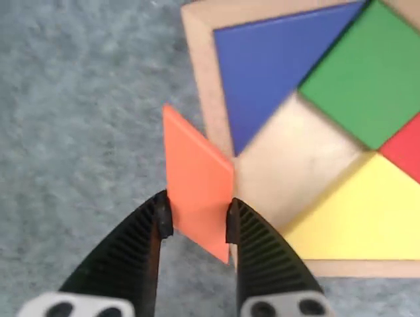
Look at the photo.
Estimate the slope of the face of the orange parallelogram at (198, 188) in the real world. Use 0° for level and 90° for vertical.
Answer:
7°
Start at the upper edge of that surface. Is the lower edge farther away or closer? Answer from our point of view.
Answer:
farther away
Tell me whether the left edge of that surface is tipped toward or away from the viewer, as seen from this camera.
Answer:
away
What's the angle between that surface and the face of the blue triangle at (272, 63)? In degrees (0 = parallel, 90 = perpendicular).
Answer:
6°
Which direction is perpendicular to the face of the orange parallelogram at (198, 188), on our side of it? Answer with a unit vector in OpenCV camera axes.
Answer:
[-0.25, 0.48, -0.84]
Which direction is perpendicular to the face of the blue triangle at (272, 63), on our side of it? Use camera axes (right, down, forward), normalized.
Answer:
[-0.17, 0.42, -0.89]
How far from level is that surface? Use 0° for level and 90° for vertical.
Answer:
2°
